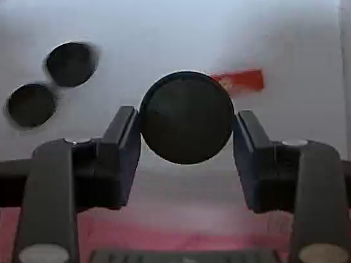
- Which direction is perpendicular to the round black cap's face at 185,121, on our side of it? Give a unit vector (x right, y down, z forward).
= [-0.13, 0.07, -0.99]
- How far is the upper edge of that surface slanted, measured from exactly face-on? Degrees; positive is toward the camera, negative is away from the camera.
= 3
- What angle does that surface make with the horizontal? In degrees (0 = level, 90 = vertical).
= 40 degrees
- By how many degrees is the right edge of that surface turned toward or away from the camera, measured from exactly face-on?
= 6 degrees toward
